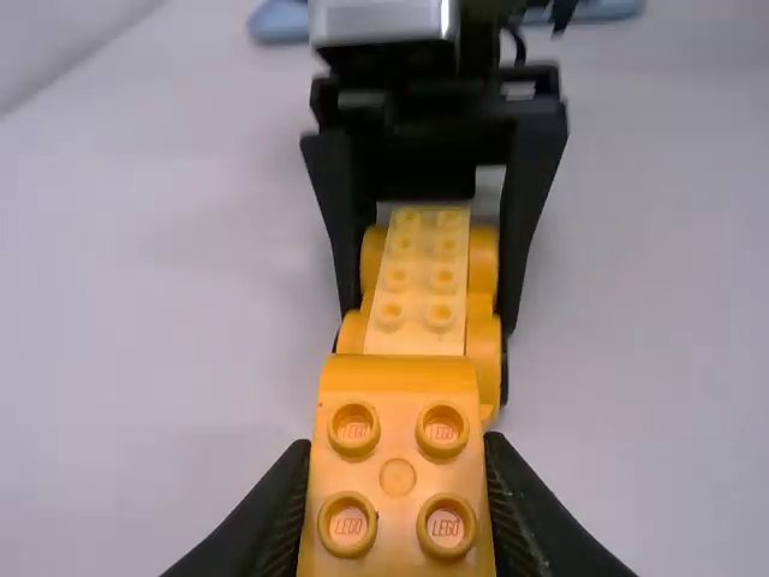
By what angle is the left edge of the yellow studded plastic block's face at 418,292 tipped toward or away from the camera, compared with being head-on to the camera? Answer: Away by 3 deg.
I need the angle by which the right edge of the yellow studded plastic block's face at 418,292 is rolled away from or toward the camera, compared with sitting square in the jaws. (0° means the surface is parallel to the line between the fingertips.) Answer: Toward by 4 deg.
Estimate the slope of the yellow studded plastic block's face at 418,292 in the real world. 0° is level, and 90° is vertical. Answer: 2 deg.
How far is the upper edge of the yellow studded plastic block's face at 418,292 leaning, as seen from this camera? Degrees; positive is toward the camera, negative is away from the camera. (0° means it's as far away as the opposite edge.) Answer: -41
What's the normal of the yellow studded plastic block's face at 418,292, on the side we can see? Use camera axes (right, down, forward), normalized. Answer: (-0.09, -0.66, -0.75)
